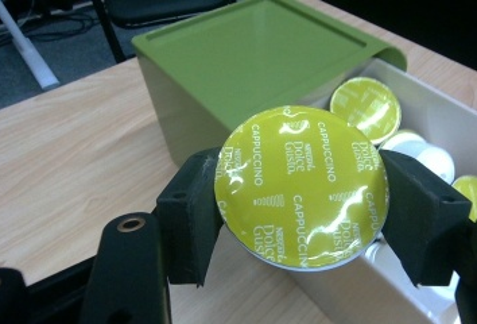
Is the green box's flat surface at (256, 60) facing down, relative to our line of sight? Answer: No.
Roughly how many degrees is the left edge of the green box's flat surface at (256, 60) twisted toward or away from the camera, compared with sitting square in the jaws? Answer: 2 deg toward.
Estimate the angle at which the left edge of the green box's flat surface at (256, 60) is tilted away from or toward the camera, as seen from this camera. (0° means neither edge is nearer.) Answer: 1 deg away.
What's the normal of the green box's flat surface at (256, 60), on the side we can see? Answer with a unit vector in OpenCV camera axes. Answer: x=-0.06, y=-0.65, z=-0.75
